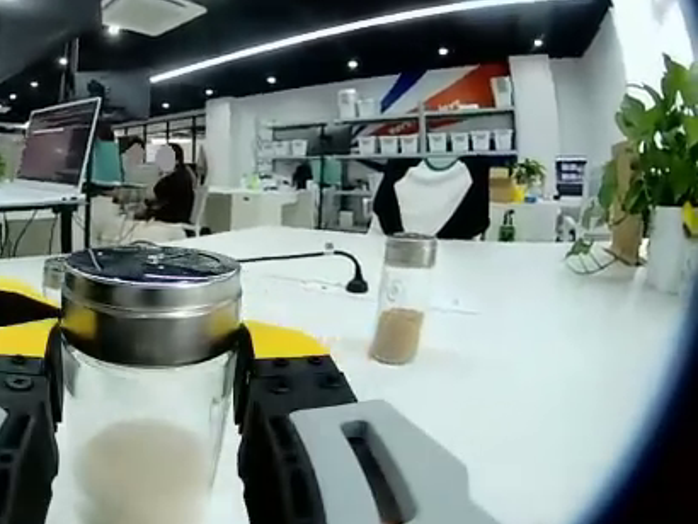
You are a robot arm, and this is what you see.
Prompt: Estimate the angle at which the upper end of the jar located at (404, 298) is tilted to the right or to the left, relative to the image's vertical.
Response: right by 9 degrees

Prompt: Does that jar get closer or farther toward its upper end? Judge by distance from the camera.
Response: closer

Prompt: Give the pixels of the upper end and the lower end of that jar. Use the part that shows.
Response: (411, 233) and (391, 362)

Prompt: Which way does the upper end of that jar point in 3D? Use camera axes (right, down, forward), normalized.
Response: x=0.05, y=-0.98, z=-0.21

